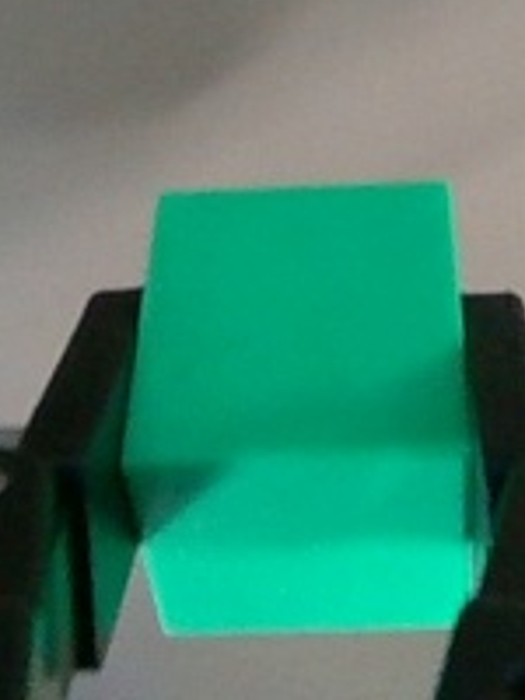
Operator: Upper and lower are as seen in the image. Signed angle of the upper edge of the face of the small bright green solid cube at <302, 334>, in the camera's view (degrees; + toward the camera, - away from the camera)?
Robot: -39
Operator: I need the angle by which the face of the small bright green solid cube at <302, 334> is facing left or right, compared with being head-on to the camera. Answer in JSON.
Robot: {"direction": "left", "degrees": 1}
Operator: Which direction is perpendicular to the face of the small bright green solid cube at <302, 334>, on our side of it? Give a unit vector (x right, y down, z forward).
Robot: x=-0.03, y=-0.62, z=-0.79
